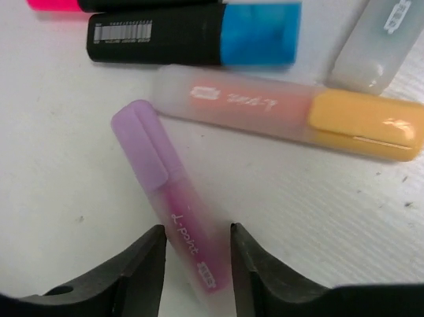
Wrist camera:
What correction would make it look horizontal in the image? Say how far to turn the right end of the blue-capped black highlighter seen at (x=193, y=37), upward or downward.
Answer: turn it 1° down
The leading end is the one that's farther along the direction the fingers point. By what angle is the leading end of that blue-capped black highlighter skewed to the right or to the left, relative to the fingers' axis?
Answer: 72° left
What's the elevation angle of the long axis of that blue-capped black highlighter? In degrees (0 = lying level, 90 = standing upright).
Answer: 2°
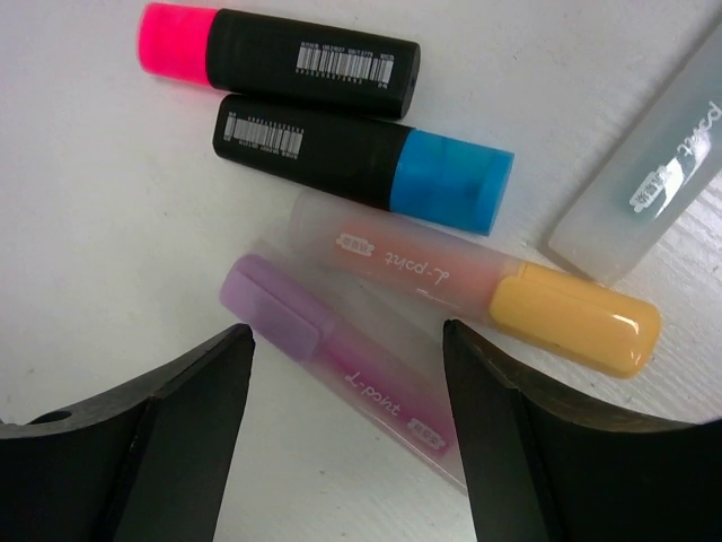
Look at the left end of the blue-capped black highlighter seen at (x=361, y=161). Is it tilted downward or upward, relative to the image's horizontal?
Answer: up
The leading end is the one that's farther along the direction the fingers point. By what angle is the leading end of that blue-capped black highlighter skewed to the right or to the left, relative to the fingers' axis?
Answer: 63° left
